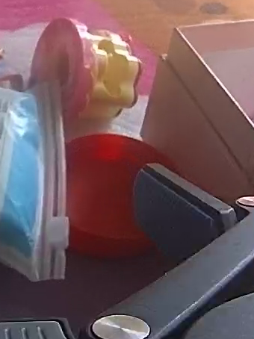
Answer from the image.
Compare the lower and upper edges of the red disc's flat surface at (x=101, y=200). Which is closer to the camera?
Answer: lower
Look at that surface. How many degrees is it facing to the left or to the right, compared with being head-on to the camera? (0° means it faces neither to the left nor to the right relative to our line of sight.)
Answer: 17° right
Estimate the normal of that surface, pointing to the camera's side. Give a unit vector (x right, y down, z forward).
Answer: (0.25, -0.65, -0.72)
